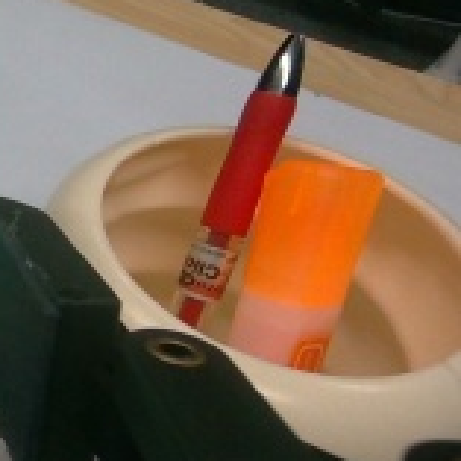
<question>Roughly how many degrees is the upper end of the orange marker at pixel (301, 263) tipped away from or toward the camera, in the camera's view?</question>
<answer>5 degrees toward the camera</answer>
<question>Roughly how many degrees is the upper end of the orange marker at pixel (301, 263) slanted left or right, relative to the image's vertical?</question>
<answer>17 degrees right</answer>
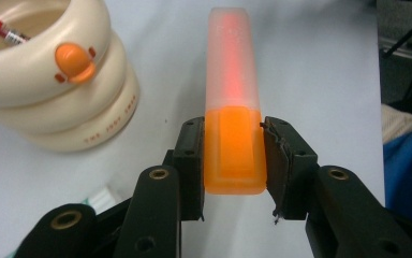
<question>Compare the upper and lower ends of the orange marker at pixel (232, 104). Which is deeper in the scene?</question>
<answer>The upper end</answer>
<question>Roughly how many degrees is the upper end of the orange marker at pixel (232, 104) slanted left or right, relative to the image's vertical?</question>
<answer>2 degrees left</answer>
